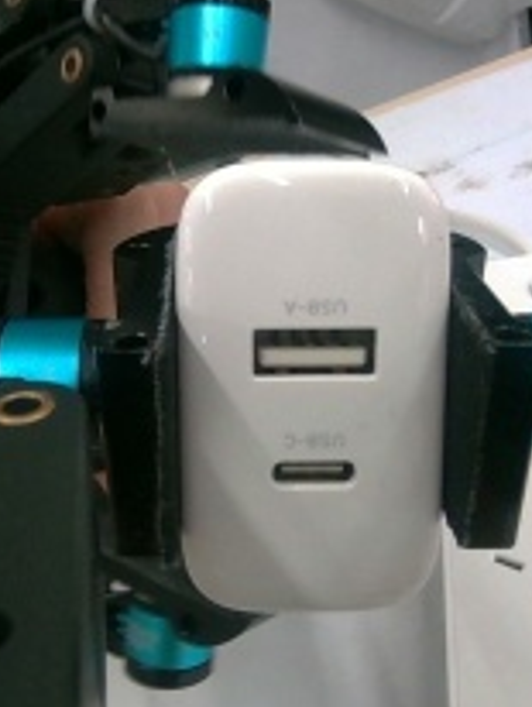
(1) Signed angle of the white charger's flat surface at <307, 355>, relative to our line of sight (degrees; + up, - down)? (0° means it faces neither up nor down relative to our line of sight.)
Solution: -7
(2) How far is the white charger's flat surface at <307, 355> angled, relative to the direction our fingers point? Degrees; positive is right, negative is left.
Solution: -1
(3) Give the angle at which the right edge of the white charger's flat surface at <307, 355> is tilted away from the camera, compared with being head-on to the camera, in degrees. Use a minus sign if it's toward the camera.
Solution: 5
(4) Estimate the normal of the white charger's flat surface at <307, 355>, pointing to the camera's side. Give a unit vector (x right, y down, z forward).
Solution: (0.03, 0.13, -0.99)
